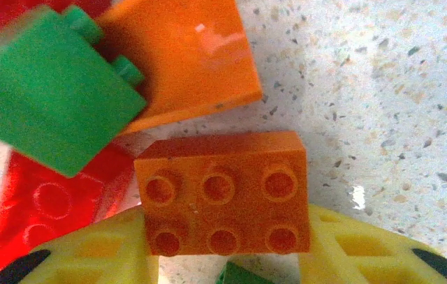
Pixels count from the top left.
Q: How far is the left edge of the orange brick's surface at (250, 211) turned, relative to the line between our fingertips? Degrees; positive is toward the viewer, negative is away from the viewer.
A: -5
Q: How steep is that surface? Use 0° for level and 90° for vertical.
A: 3 degrees
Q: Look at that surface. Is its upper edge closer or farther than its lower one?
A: closer
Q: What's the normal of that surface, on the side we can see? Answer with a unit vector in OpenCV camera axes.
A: [-0.10, 0.23, -0.97]
